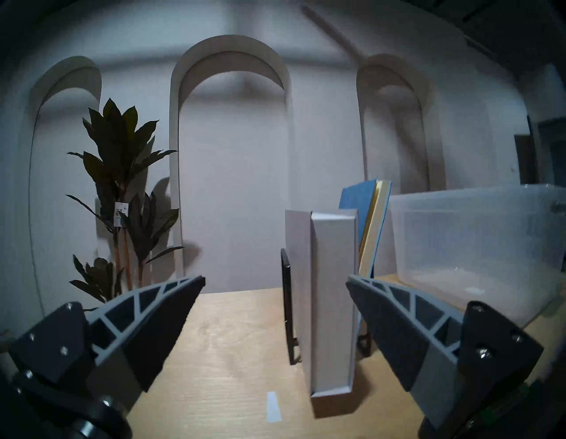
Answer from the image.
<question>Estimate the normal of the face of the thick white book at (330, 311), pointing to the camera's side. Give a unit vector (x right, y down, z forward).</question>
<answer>x=0.11, y=0.04, z=-0.99</answer>
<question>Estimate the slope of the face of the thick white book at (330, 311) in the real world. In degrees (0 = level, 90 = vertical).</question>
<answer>89°</answer>
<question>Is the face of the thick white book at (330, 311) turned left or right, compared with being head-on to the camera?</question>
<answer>right</answer>
